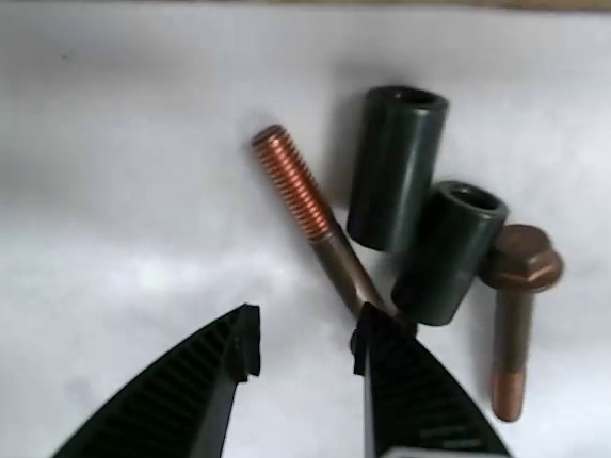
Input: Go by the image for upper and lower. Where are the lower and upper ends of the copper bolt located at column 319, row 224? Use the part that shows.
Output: column 372, row 318 and column 265, row 129
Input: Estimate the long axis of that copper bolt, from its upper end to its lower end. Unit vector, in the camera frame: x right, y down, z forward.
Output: [0.45, 0.77, 0.44]
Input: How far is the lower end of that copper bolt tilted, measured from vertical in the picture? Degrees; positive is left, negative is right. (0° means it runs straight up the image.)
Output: -29
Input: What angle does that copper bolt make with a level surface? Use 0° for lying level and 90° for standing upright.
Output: 0°
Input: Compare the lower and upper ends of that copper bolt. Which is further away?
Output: lower
